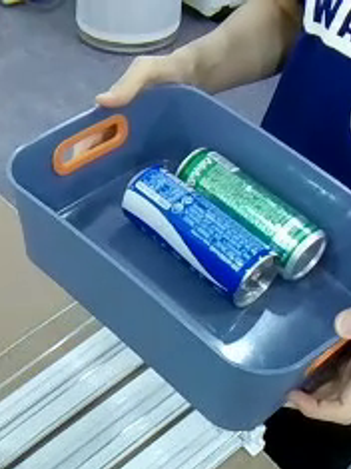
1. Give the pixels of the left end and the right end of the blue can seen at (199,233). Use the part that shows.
(130,180) and (268,288)
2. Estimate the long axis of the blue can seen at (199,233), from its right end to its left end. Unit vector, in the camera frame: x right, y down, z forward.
x=-0.69, y=-0.55, z=0.47
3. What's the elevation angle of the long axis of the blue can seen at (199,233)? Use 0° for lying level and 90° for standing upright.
2°
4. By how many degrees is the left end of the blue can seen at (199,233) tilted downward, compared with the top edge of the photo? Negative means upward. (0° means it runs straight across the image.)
-38
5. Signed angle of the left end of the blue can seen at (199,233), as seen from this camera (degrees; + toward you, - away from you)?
-27
